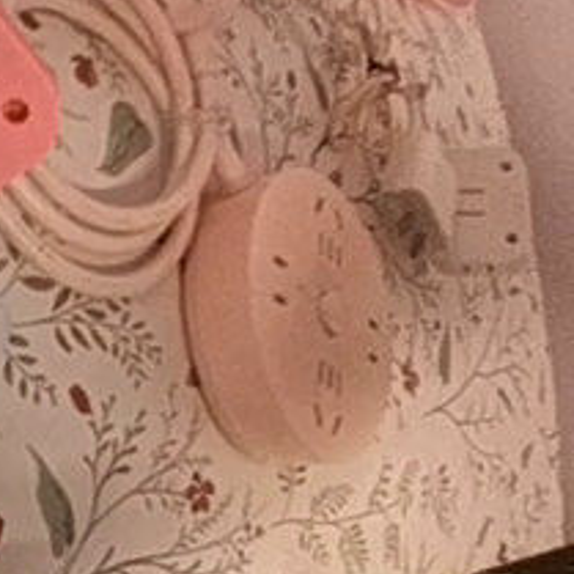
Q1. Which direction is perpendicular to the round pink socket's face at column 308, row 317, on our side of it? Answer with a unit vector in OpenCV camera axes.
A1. (0.84, -0.17, -0.51)

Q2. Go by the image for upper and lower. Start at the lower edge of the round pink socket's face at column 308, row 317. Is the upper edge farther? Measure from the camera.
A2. Yes.

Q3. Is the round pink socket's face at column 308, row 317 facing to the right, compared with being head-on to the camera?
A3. Yes.

